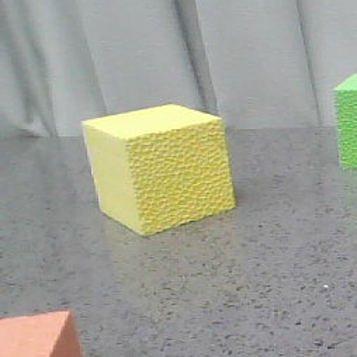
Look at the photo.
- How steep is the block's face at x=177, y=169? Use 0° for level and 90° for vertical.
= 90°
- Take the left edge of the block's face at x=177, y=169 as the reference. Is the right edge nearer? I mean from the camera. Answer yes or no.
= No
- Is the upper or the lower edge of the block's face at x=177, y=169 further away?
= Lower
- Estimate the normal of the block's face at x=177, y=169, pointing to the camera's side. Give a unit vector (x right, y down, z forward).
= x=0.43, y=0.21, z=-0.88
